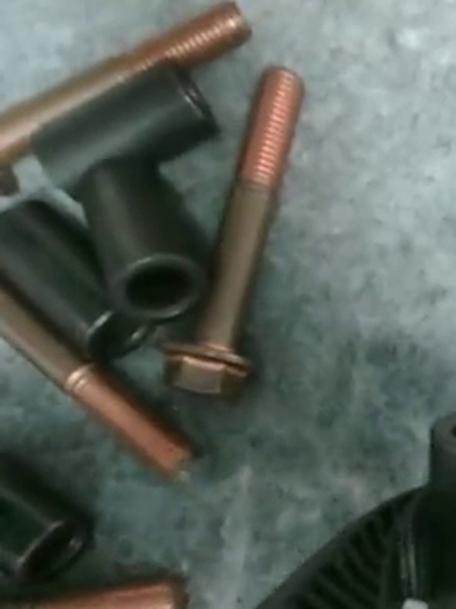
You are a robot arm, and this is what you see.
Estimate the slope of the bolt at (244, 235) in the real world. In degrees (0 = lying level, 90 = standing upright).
4 deg
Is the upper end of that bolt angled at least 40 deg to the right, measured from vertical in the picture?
No
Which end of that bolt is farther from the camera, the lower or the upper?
Upper
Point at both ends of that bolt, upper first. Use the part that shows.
(289, 70) and (201, 393)
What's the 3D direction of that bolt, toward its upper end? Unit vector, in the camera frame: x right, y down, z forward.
(0.26, -0.95, 0.20)
